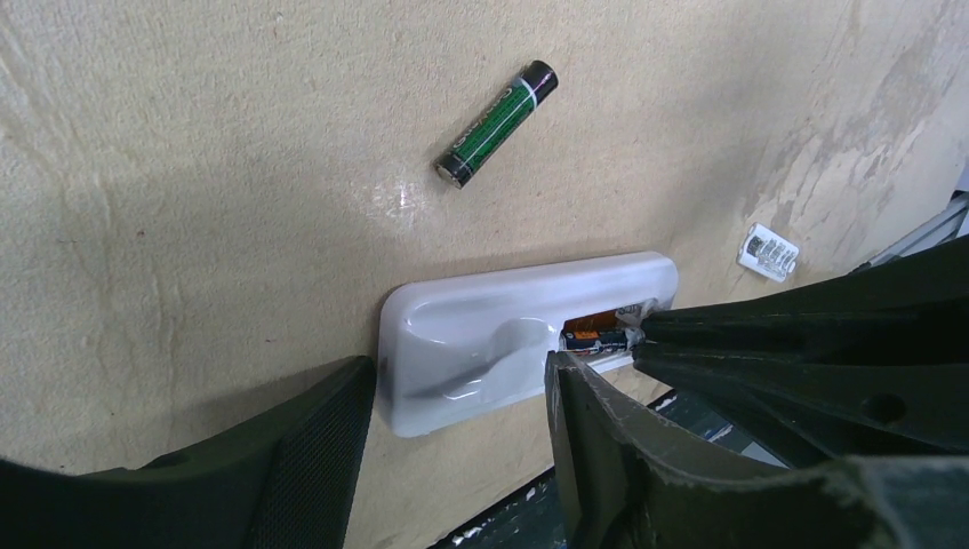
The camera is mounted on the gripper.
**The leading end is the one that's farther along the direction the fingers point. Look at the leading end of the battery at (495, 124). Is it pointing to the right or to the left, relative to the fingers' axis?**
Right.

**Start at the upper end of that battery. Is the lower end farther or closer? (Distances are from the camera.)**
Closer.

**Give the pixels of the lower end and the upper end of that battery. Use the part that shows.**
(444, 178) and (550, 67)

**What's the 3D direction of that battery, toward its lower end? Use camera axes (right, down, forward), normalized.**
[-0.66, 0.74, -0.13]

